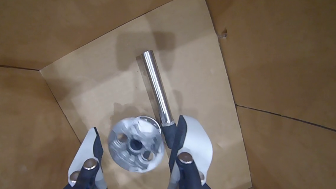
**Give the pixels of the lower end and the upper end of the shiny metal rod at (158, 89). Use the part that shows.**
(169, 125) and (146, 51)

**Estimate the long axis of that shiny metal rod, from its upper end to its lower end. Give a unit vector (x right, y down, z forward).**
(0.29, 0.95, 0.09)

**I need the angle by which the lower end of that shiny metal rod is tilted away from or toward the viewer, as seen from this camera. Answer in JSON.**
{"direction": "away", "degrees": 2}

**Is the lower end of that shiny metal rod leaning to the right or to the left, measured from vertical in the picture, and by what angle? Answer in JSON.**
{"direction": "right", "degrees": 17}

